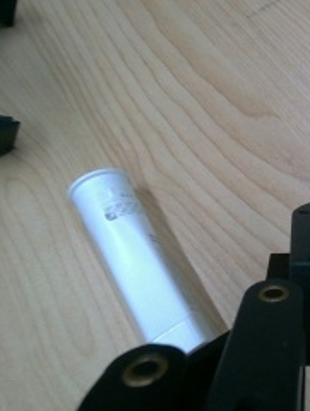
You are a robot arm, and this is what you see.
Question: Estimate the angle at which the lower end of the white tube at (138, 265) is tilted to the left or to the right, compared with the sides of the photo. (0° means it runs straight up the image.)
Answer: 27° right

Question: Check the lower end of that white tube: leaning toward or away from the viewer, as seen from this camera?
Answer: toward

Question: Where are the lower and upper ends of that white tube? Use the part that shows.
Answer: (185, 356) and (91, 172)

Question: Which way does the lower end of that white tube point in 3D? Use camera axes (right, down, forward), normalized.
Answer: [0.40, 0.78, -0.47]

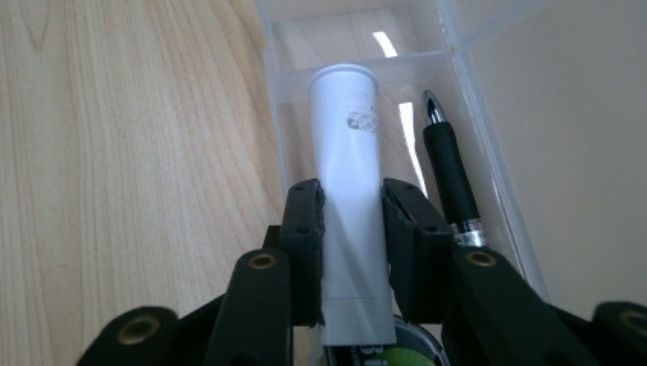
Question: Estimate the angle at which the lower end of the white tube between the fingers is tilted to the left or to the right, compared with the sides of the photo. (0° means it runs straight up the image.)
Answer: 2° right

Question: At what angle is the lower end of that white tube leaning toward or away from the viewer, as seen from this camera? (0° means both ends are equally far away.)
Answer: 12° toward

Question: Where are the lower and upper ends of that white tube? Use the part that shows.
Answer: (359, 345) and (347, 64)

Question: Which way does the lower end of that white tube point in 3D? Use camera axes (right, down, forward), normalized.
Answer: [0.02, 0.97, -0.24]

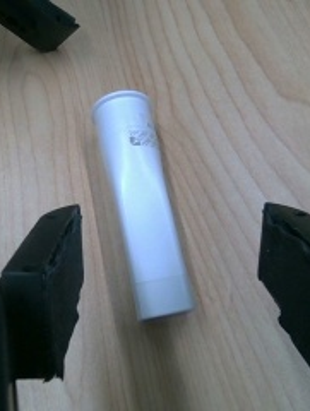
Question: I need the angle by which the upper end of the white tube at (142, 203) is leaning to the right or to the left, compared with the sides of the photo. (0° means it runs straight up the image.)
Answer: 14° left

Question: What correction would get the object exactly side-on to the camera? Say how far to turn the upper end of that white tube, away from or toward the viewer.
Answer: turn it 22° toward the viewer

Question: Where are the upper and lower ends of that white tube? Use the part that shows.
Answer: (116, 91) and (169, 314)

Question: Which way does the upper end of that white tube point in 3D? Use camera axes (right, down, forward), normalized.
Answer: [-0.23, -0.92, 0.32]

